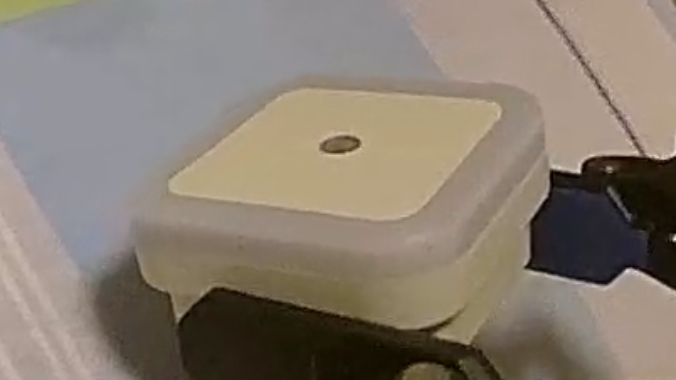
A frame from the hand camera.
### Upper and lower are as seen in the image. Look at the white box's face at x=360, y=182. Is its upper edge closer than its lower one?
No.

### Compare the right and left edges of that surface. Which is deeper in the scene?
The left edge.

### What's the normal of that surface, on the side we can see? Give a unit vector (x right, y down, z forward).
(-0.14, -0.88, -0.45)

